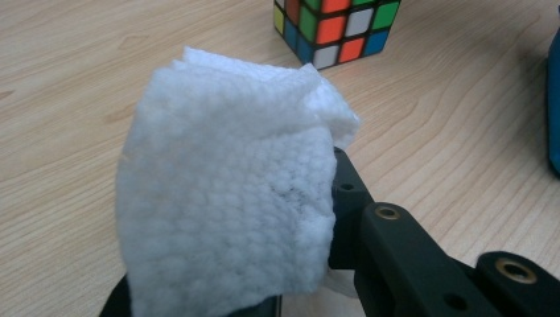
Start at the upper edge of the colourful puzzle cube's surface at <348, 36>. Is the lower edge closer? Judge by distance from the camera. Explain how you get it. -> Normal (right, down, forward): x=0.41, y=0.78, z=-0.47
Result: no
